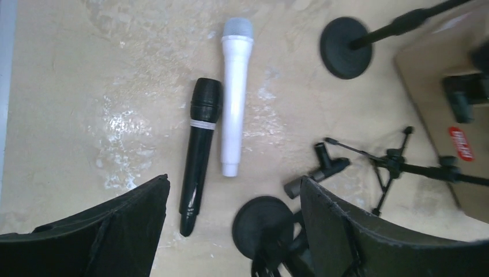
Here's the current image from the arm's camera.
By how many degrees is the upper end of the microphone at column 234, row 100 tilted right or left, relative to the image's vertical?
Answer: Right by 3°.
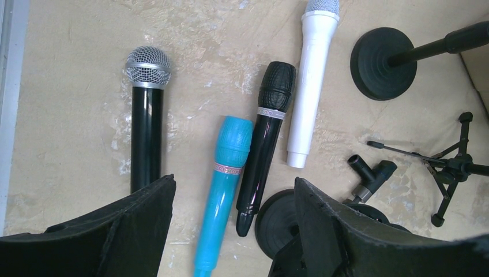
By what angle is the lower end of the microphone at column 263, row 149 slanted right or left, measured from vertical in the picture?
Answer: Left by 15°.
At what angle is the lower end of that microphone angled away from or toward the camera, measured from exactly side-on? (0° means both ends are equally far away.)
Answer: Away by 7°.
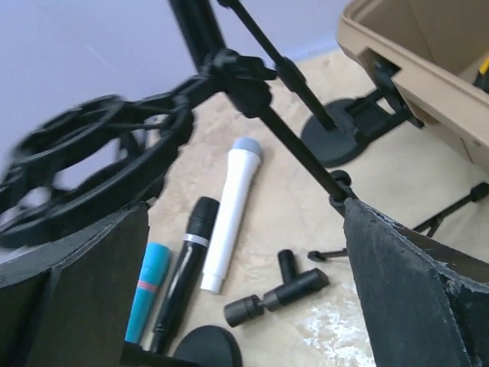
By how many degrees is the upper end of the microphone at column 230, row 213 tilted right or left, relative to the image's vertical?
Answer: Right by 15°.
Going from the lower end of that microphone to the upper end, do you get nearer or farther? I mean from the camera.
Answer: Farther.
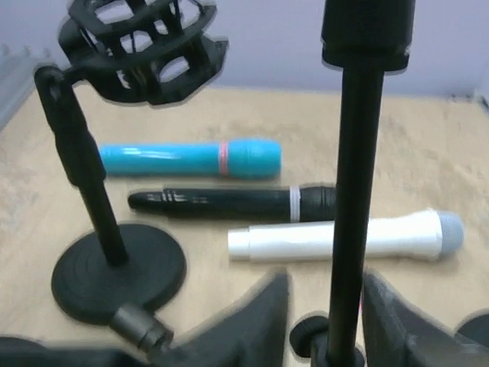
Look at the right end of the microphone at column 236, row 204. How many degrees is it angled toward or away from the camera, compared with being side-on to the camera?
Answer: Toward by 12°.
